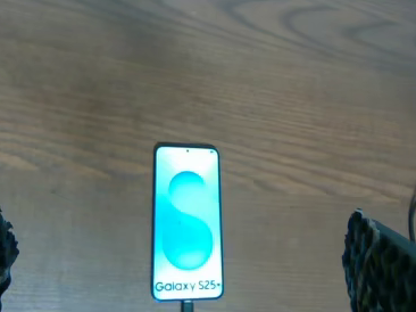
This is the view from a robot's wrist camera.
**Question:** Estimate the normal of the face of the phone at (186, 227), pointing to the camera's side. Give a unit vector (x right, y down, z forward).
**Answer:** x=0.30, y=-0.21, z=-0.93

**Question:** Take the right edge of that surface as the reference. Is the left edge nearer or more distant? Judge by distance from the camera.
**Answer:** nearer

